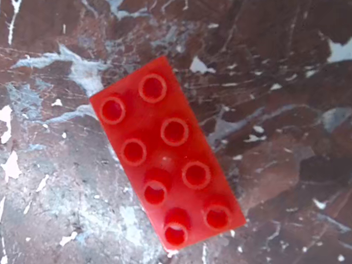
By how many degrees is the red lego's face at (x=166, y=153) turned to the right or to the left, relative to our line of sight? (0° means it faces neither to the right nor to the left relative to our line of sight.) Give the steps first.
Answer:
Normal (right, down, forward): [0.03, 0.21, -0.98]
Result: 0°
